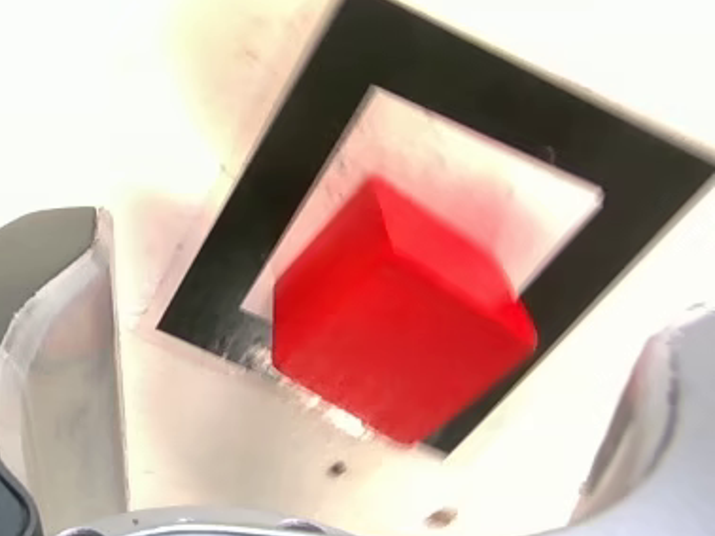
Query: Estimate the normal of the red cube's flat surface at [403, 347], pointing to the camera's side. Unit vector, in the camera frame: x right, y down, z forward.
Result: (0.08, 0.51, -0.85)
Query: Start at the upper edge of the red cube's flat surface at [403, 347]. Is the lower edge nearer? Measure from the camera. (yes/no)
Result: No
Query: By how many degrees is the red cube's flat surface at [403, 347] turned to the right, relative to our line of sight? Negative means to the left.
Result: 9
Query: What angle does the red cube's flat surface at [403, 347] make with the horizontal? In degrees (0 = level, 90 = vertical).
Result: 1°
